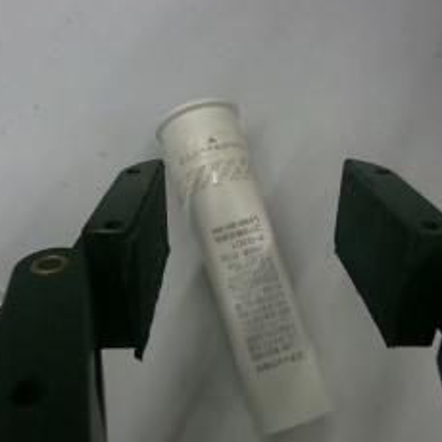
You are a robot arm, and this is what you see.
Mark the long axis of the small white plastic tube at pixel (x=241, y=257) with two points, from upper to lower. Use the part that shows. (x=187, y=104) and (x=300, y=425)
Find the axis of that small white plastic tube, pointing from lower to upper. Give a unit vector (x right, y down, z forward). (-0.32, -0.92, 0.21)
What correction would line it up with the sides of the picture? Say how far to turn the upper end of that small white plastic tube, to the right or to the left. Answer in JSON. {"turn": "right", "degrees": 19}
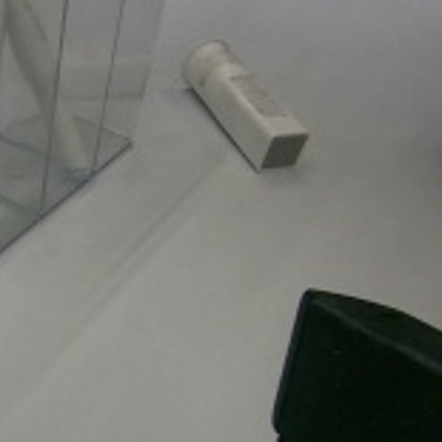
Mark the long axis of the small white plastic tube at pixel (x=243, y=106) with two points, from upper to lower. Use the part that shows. (x=195, y=49) and (x=292, y=163)
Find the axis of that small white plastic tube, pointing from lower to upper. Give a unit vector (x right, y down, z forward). (-0.42, -0.66, 0.62)
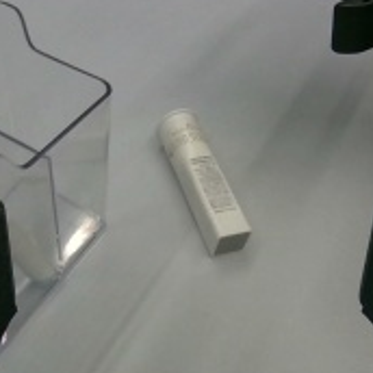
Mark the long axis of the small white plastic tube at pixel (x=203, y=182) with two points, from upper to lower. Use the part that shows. (x=172, y=111) and (x=233, y=251)
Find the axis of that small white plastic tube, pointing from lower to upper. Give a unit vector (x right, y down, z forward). (-0.32, -0.77, 0.56)
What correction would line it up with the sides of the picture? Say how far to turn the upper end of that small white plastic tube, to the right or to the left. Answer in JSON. {"turn": "right", "degrees": 23}
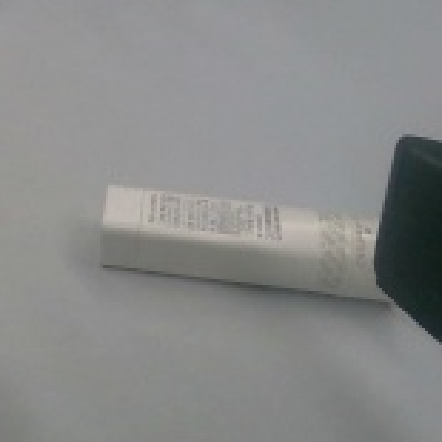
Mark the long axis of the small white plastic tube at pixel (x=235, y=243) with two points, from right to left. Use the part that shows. (x=388, y=266) and (x=103, y=222)
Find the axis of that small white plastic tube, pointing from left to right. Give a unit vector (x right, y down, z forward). (0.99, 0.13, 0.10)
